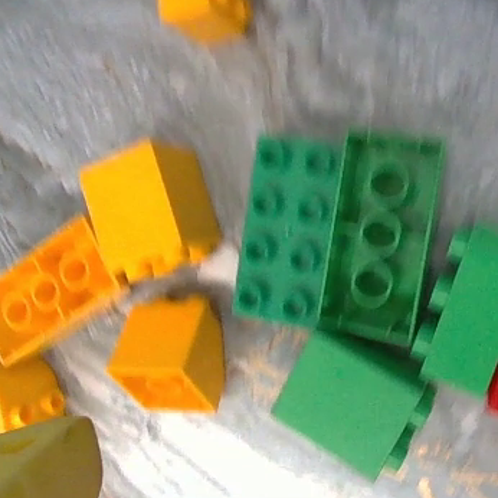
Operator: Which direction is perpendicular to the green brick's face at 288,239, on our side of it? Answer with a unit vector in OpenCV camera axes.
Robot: [-0.43, 0.04, -0.90]
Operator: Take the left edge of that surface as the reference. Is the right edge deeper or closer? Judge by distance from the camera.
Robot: closer
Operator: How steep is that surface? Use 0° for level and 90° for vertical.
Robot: 2°
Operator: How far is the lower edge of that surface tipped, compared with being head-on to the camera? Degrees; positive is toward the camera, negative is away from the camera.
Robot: -2
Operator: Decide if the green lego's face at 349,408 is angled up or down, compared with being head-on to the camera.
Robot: down
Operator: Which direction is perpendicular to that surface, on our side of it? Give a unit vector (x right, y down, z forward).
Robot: [-0.38, 0.09, -0.92]
